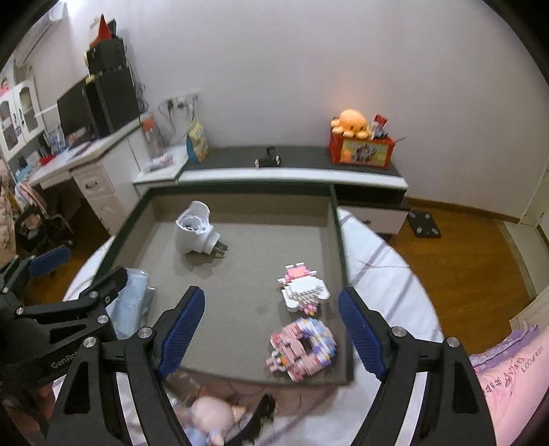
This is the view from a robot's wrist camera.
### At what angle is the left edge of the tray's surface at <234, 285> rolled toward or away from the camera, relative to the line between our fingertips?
Away by 3 degrees

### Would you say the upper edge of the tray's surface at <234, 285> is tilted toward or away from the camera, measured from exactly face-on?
Away

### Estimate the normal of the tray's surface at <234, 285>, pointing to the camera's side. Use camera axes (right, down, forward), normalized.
x=-0.03, y=-0.71, z=-0.71

